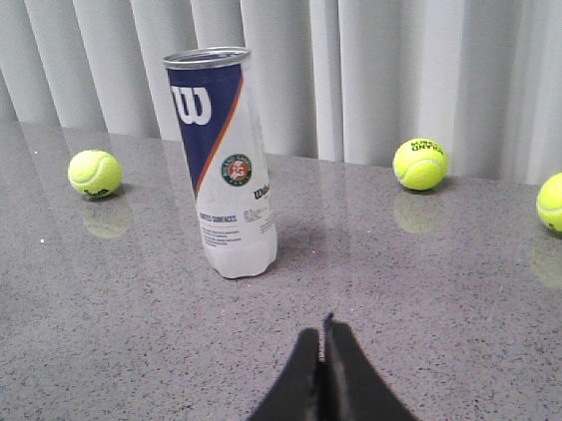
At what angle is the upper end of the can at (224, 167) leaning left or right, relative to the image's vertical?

10° left

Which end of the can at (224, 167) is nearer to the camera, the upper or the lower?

The upper end

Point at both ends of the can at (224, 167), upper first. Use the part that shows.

(203, 48) and (243, 277)

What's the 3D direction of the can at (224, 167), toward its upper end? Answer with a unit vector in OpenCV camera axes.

(-0.10, -0.88, -0.46)

